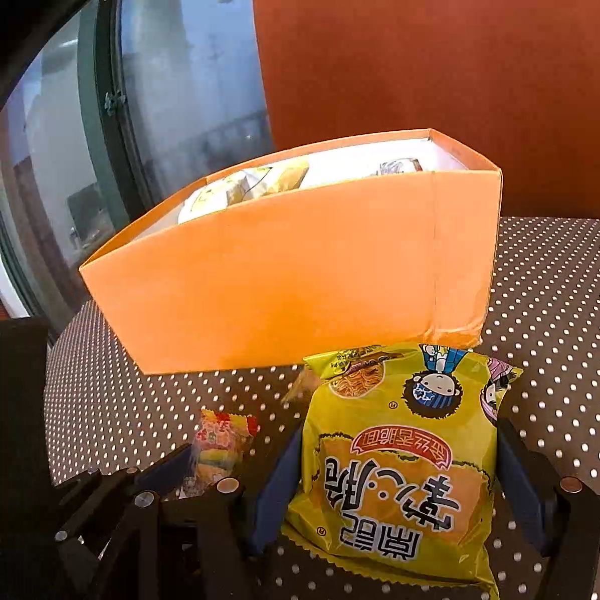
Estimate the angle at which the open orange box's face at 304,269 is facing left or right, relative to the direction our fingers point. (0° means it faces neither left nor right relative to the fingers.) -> 3 degrees right.
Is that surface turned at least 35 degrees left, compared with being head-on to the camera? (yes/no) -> No.
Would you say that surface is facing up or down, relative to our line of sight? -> Down.
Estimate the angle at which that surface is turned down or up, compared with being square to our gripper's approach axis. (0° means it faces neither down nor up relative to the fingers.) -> 30 degrees down.
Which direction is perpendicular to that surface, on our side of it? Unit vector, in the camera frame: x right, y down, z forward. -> x=-0.19, y=0.61, z=-0.77
